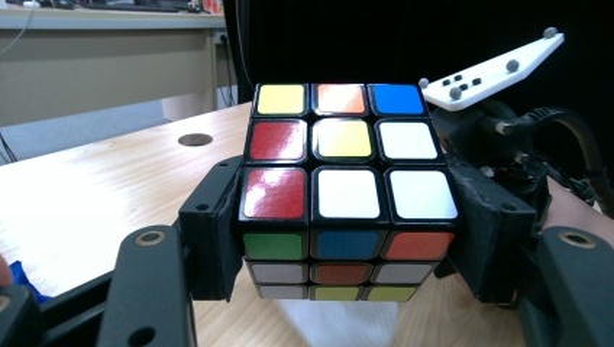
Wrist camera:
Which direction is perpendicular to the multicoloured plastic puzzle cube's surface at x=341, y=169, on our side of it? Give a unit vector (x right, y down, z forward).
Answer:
x=0.00, y=-0.59, z=-0.81
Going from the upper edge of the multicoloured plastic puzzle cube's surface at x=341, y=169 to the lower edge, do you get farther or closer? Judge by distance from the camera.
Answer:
Closer
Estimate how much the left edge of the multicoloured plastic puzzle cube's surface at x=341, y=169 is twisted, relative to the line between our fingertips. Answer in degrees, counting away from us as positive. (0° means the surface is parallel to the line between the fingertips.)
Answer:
0
